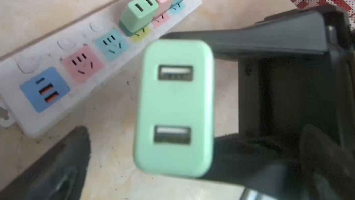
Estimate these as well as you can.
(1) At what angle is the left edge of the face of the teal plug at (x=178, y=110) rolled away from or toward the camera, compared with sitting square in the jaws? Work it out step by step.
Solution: Normal (right, down, forward): [-0.21, 0.03, -0.98]
Line between the fingertips: [1.00, 0.00, -0.06]
Result: 9° away.
